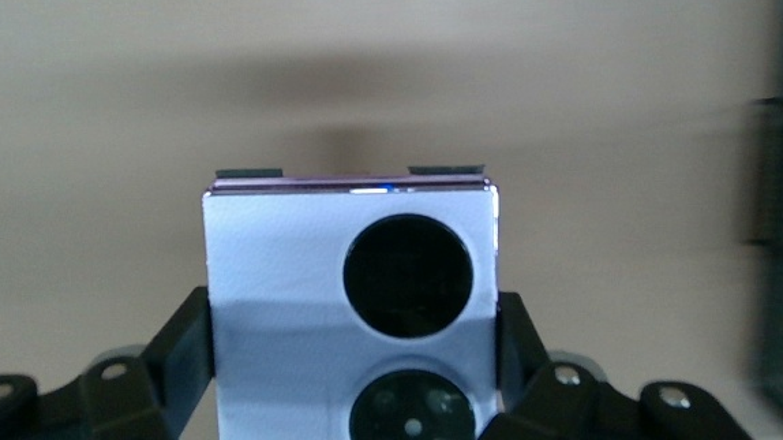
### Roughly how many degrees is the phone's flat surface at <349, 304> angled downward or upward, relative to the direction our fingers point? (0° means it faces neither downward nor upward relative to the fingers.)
Up by 2 degrees

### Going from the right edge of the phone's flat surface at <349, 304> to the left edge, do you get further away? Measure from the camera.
Yes

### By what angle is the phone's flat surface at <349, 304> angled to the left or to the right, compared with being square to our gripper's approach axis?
Left by 4 degrees

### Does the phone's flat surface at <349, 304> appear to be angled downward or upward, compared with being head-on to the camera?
Down

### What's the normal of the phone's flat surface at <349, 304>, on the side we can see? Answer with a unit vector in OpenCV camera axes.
[-0.08, 0.28, -0.96]

